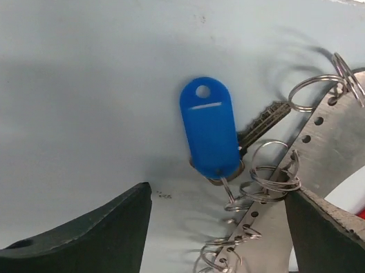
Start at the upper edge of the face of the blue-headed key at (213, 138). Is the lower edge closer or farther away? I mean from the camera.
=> Farther away
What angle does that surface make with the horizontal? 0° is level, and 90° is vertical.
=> 4 degrees
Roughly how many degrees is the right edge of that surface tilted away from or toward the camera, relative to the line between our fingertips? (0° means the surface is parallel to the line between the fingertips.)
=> Away by 3 degrees
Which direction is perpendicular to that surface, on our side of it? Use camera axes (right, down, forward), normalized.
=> x=-0.06, y=0.40, z=-0.92
